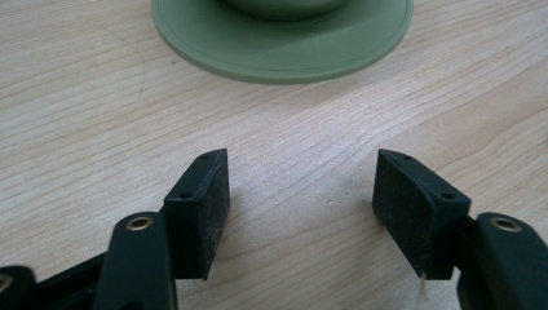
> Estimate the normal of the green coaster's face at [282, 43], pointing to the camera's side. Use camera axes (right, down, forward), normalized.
[0.00, -0.48, -0.88]
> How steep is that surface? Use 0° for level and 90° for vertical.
1°
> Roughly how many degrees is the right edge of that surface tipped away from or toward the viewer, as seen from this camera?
2° away from the viewer
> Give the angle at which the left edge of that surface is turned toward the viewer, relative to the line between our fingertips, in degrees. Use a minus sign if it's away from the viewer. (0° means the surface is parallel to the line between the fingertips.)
0
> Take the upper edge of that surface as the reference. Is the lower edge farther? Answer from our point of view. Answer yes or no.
no
